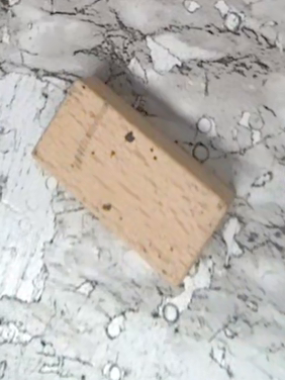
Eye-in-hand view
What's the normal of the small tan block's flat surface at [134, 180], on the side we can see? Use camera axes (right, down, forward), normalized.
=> [-0.30, 0.19, -0.93]
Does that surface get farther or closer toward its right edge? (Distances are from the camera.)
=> closer
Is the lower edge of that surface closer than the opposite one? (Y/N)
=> N
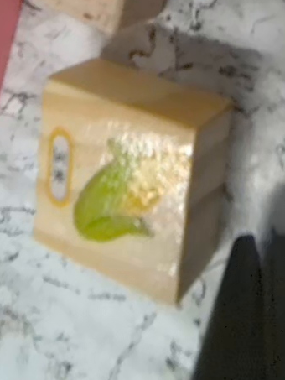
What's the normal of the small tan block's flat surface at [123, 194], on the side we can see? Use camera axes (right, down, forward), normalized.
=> [-0.54, 0.41, -0.73]
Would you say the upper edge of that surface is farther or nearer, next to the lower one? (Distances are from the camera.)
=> nearer
